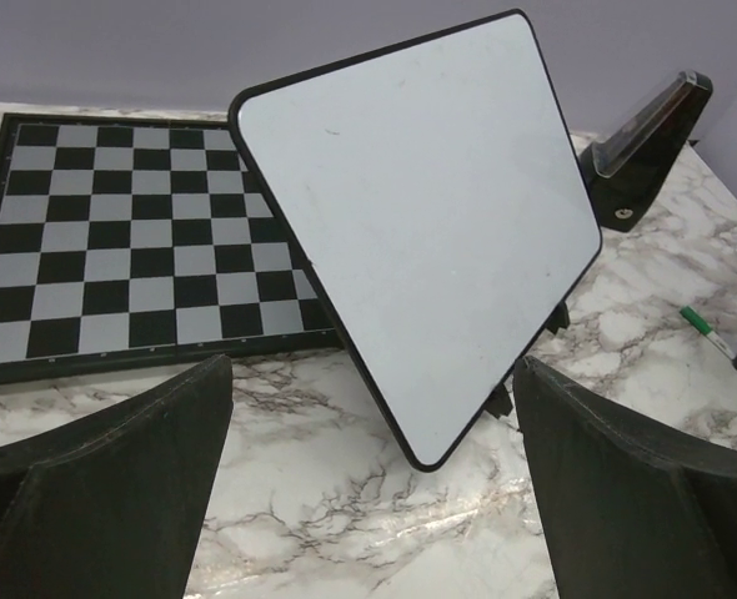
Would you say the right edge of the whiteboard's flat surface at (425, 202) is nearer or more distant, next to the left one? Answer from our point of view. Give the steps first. Normal (right, down, forward): x=0.64, y=-0.09, z=-0.76
Result: More distant
